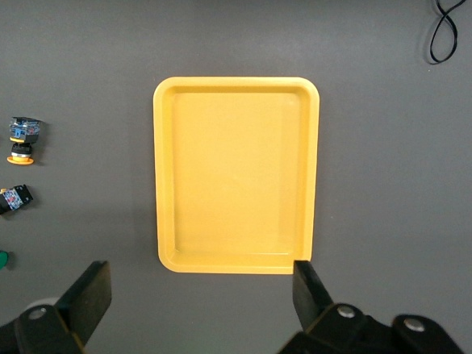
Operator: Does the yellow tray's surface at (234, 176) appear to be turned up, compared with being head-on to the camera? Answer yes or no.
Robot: no
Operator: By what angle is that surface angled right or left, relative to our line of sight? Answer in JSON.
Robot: {"direction": "right", "degrees": 1}
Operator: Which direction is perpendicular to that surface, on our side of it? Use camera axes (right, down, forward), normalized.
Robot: (0.02, 0.20, -0.98)
